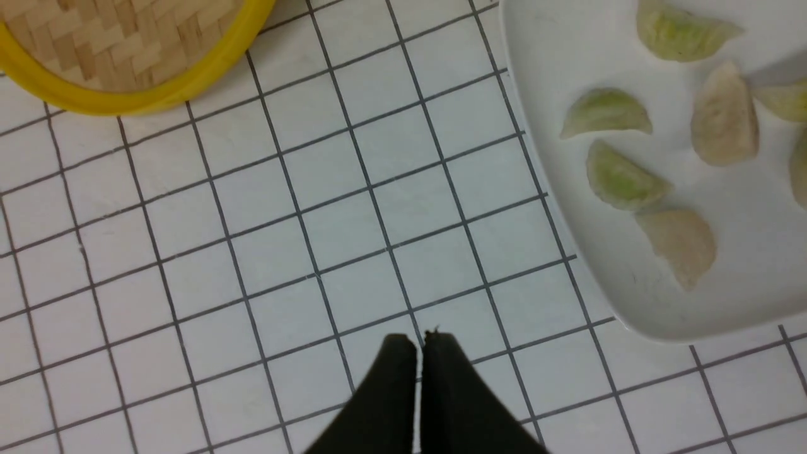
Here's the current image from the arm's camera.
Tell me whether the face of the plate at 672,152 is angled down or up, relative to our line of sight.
up

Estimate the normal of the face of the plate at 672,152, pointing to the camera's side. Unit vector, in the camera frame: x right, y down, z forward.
x=-0.11, y=-0.10, z=-0.99

